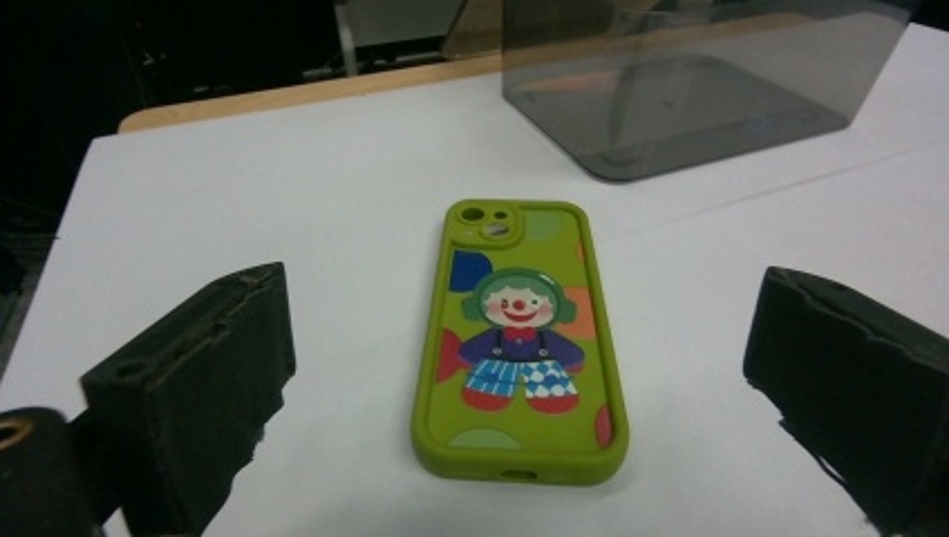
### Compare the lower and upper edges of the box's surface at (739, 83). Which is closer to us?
Upper

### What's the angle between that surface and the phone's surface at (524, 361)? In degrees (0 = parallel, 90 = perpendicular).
90°

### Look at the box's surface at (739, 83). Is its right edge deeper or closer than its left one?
Deeper

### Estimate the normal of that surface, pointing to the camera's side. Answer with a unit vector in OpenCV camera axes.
x=0.38, y=0.62, z=-0.69

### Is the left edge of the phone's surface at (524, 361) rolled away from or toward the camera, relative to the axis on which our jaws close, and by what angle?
0°

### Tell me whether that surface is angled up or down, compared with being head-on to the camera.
Up

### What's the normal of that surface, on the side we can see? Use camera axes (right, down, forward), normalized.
x=0.00, y=-0.74, z=-0.67

